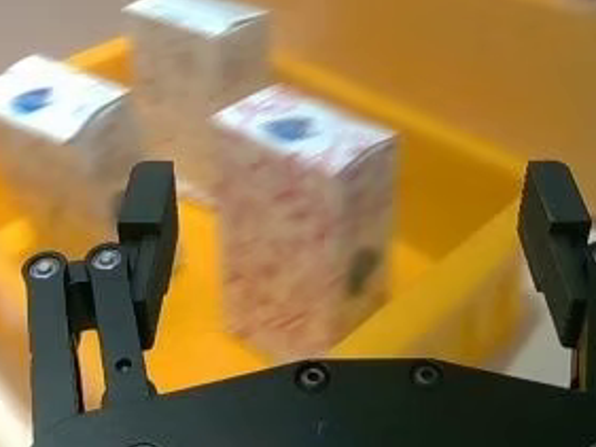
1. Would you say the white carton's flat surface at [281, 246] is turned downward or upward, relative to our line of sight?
down
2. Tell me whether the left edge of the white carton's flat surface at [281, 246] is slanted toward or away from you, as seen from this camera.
away
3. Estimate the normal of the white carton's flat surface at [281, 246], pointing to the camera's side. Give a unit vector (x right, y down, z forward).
[-0.63, 0.46, -0.63]
